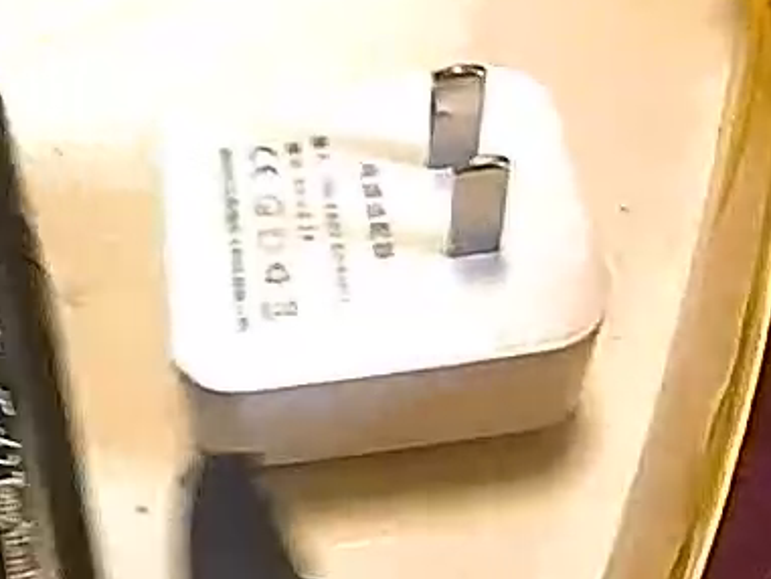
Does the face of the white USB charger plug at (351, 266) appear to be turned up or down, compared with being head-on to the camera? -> Up.
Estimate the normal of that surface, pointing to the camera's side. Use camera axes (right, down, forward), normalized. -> (-0.01, -0.51, -0.86)
